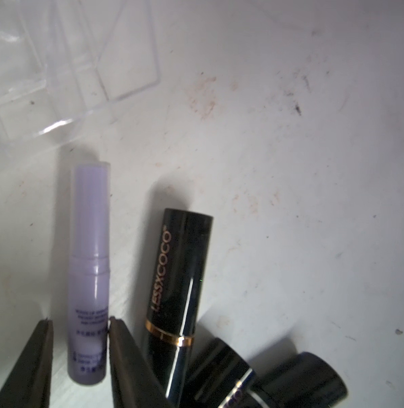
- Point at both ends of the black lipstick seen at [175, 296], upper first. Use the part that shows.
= [188, 211] and [158, 397]
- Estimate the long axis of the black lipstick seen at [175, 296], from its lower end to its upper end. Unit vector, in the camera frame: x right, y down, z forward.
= [0.15, -0.99, 0.06]
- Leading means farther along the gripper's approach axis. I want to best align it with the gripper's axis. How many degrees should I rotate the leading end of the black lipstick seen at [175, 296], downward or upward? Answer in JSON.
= {"turn": "down", "degrees": 64}
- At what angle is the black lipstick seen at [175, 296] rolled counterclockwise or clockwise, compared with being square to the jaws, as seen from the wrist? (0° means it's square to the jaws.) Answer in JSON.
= {"direction": "CW", "degrees": 11}
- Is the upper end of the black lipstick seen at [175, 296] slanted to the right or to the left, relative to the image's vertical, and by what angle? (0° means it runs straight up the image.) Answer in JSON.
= {"direction": "right", "degrees": 9}
